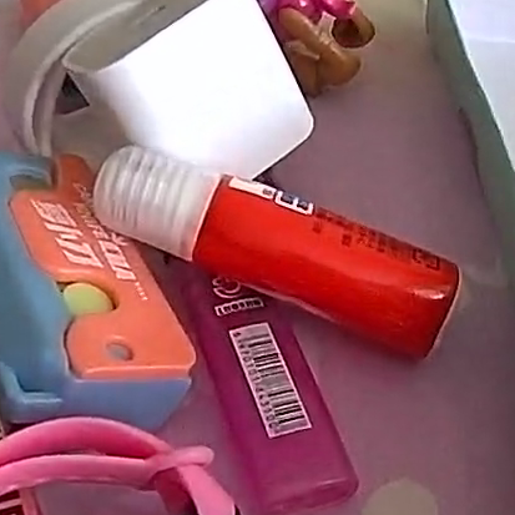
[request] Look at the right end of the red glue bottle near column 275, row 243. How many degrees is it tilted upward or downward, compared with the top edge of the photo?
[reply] Downward by 23°
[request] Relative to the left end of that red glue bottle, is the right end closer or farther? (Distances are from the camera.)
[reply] Closer
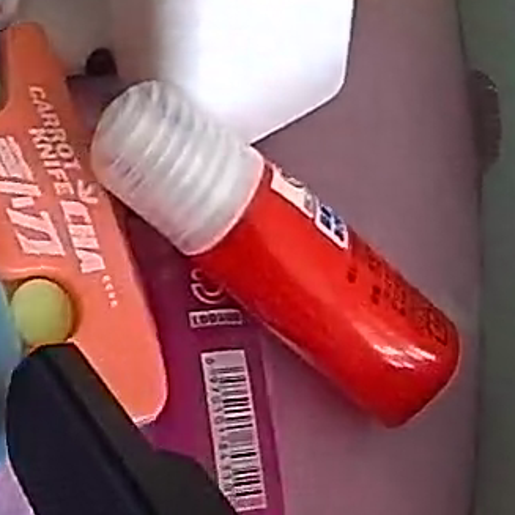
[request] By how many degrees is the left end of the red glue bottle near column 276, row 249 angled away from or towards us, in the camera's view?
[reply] Towards us by 20°
